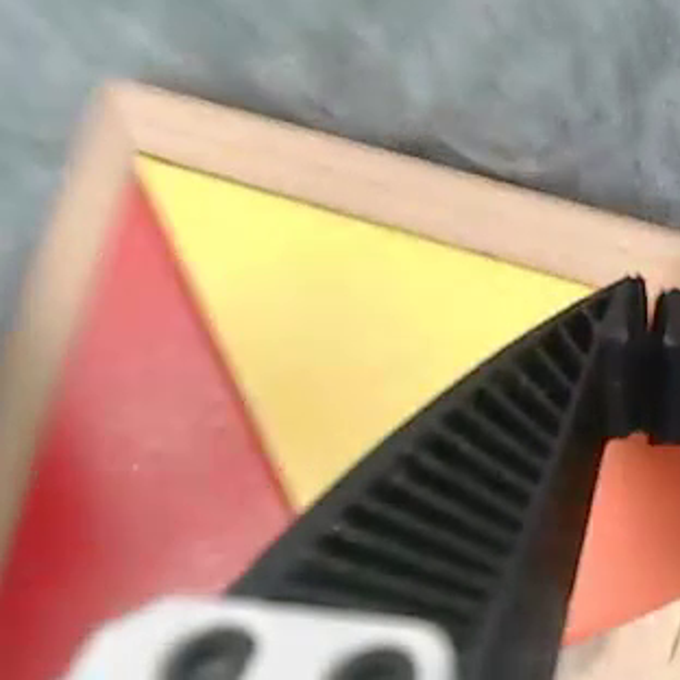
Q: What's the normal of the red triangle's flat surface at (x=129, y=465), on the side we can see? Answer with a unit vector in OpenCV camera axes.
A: [-0.47, 0.05, -0.88]
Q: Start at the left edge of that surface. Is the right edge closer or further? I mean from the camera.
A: Closer
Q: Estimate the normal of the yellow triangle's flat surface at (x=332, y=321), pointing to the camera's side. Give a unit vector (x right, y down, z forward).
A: [-0.44, 0.03, -0.90]
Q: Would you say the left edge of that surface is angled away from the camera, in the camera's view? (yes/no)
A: Yes
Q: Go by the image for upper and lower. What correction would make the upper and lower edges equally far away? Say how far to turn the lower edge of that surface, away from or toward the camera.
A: Turn it 1 degree toward the camera
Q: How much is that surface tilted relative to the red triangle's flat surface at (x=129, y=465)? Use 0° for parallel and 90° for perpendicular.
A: 2 degrees
